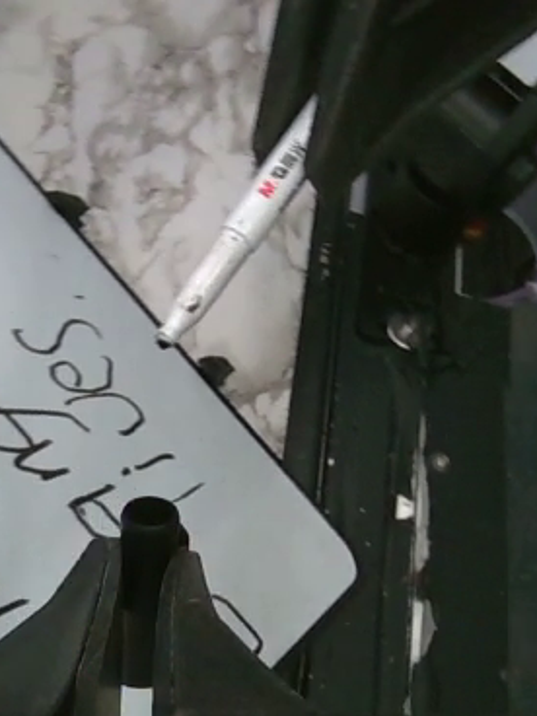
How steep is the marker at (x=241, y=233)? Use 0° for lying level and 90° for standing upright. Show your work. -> Ends: upper (x=326, y=106); lower (x=164, y=347)
Axis, lower to upper (right, down, forward): (0.54, -0.82, 0.20)
Up: (0.26, -0.49, -0.83)
Result: 22 deg.
